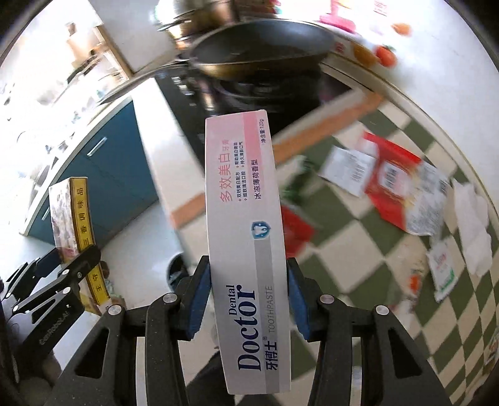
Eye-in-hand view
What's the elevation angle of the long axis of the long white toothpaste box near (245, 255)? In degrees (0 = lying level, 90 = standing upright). 8 deg
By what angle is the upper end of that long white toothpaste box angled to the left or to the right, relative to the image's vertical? 6 deg left
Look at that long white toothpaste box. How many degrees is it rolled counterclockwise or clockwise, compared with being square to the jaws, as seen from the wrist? 6 deg CCW
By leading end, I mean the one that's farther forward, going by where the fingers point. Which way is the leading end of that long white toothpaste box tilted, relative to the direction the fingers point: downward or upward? up
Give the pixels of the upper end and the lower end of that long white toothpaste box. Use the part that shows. (233, 111) and (260, 395)
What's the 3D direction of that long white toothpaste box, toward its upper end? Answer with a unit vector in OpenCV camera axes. (-0.10, -0.96, 0.28)
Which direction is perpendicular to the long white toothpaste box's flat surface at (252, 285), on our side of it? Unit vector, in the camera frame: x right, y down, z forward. (-0.10, -0.28, -0.96)
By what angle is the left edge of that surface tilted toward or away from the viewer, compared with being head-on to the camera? 5 deg away
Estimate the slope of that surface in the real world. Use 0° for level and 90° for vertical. 10 deg
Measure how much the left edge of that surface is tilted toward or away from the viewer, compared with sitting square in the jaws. 6 deg away
